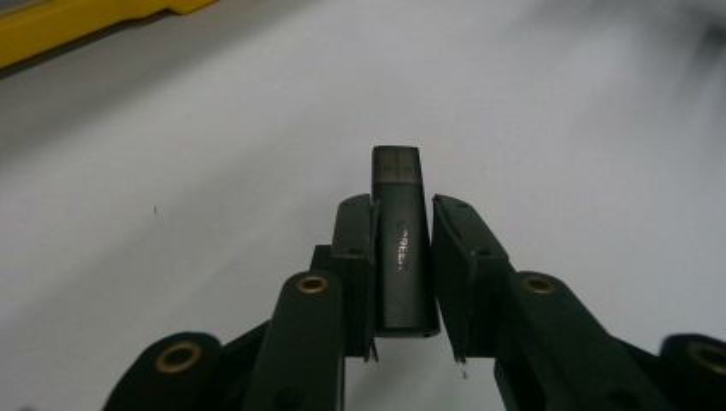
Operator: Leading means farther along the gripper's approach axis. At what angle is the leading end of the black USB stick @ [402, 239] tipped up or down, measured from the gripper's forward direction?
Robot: 45° up
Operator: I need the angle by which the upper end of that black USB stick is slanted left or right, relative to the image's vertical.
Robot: 5° left
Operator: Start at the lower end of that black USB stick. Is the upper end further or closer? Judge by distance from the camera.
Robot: further
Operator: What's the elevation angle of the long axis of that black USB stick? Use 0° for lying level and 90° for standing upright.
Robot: 5°
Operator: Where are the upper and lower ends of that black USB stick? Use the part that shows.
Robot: [394, 145] and [410, 337]
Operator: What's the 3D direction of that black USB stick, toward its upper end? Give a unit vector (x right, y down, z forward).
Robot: (-0.03, -0.89, 0.46)
